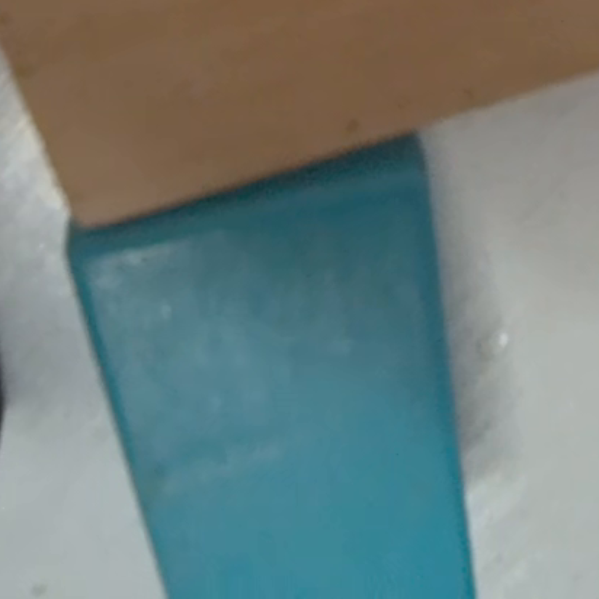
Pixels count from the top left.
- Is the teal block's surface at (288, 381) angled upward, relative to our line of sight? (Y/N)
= N
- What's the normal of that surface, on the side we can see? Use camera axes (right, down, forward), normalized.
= x=0.16, y=0.71, z=-0.69
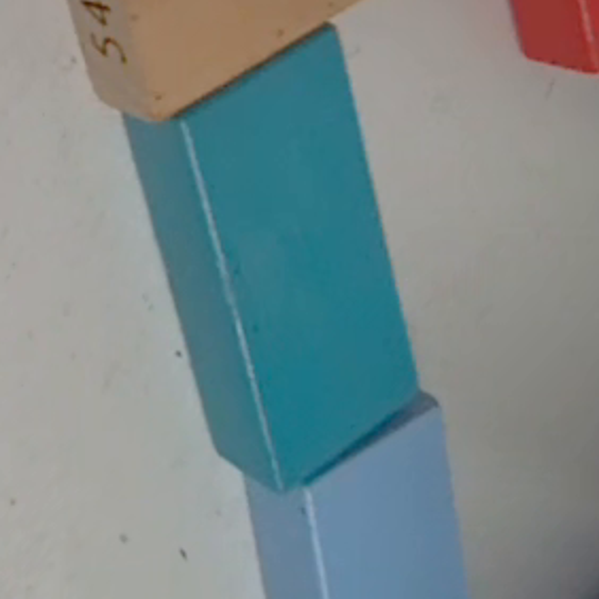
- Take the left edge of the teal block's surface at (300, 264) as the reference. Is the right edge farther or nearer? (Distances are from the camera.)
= Farther.
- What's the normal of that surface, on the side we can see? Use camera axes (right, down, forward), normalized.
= x=0.70, y=0.30, z=-0.65
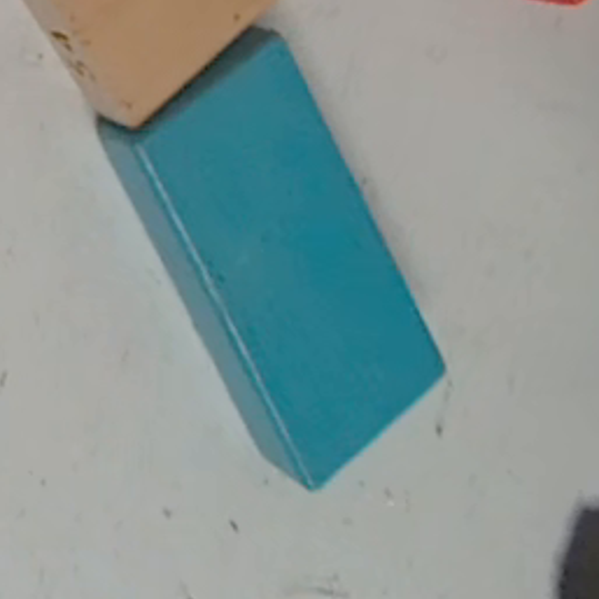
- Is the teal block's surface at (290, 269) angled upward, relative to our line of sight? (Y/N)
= N
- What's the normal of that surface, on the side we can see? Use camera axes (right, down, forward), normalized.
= x=0.53, y=0.26, z=-0.81
